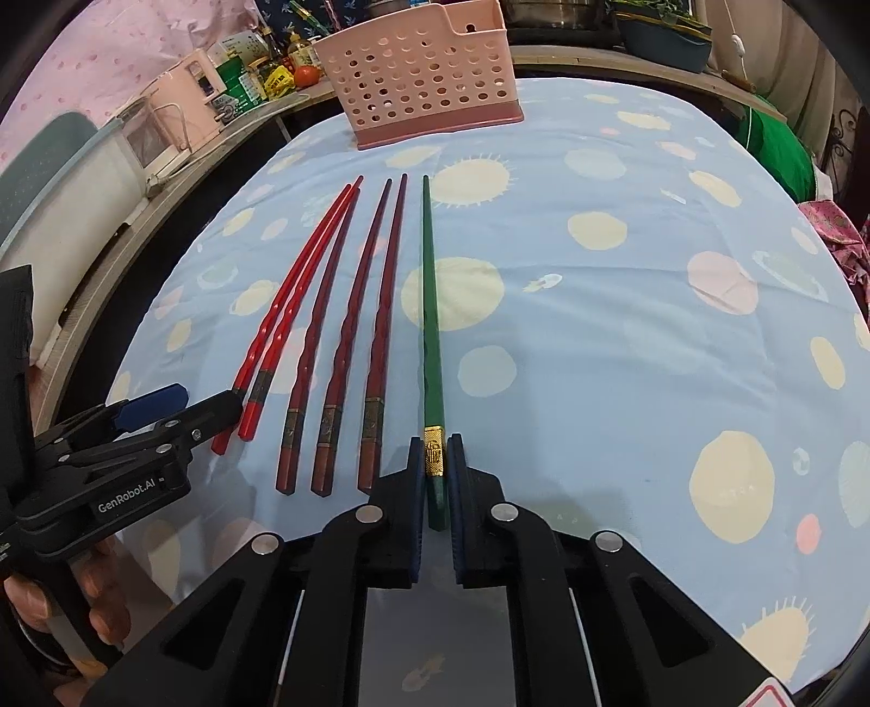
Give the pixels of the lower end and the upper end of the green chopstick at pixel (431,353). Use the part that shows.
(437,530) and (426,175)
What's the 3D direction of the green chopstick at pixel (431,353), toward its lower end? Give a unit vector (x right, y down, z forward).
x=0.03, y=0.82, z=-0.57
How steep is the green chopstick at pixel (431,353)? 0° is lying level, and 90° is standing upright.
2°.
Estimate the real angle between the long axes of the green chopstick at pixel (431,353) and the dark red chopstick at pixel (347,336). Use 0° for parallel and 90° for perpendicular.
5°.
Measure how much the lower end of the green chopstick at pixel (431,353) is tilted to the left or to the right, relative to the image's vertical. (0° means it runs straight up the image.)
2° right.
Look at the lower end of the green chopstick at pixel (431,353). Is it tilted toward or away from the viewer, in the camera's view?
Toward.
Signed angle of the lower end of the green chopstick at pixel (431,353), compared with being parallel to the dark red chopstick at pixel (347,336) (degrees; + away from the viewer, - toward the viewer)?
-2
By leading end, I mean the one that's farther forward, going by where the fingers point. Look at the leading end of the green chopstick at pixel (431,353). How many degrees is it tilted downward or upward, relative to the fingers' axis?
43° up.
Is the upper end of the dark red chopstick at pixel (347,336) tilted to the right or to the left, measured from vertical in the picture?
Right.
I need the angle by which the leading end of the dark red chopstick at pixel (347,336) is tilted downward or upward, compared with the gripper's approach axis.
45° up.
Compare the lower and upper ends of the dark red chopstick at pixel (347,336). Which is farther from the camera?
Upper.
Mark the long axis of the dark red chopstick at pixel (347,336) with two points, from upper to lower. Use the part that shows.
(390,179) and (319,496)
